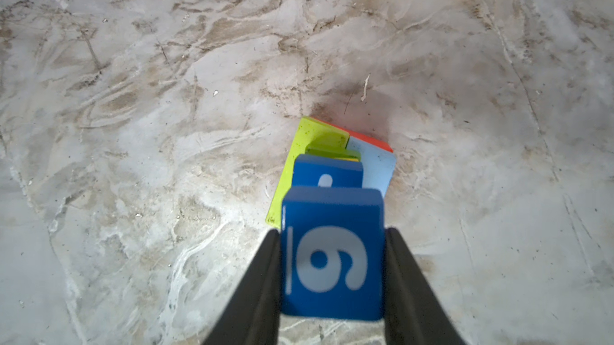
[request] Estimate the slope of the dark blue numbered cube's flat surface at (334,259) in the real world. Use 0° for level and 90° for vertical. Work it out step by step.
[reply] Normal (right, down, forward): (-0.12, 0.13, -0.98)
Up: (-0.14, 0.22, -0.97)
Result: 5°.
